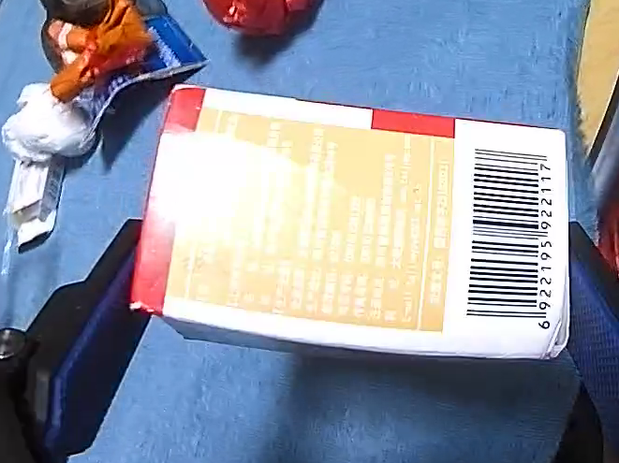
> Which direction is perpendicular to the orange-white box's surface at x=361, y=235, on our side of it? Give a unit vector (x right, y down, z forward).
[-0.04, -0.21, -0.98]
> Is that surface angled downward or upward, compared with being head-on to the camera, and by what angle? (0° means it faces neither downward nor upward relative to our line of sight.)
12° up
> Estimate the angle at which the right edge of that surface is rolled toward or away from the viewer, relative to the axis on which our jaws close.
1° away
